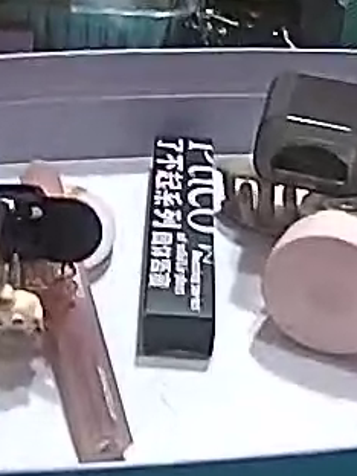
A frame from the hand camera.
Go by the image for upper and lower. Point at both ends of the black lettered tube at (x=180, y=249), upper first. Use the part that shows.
(x=182, y=135) and (x=177, y=363)

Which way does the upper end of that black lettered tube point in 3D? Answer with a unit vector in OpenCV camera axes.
(0.02, -0.64, 0.76)

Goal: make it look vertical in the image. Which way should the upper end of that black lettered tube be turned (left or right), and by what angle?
Turn it left by 1 deg

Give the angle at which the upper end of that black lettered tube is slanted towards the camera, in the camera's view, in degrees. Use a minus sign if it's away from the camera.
-50

